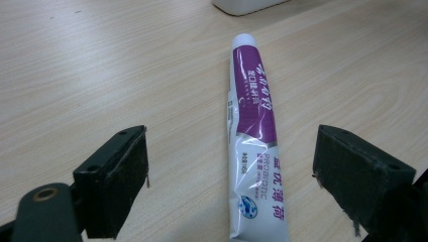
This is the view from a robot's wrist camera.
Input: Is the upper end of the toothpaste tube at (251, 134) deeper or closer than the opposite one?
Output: Deeper.
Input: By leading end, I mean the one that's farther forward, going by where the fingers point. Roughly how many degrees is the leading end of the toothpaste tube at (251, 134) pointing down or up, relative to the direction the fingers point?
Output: Up by 35°.
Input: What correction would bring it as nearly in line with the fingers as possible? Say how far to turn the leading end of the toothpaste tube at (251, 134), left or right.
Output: Turn it left by 2°.
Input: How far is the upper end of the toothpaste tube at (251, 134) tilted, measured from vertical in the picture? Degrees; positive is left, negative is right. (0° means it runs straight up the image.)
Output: 5
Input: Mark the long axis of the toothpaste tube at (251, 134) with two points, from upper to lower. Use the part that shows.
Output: (243, 34) and (260, 241)
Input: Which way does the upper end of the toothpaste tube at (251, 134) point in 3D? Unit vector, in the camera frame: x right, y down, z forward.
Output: (0.03, -0.79, 0.61)
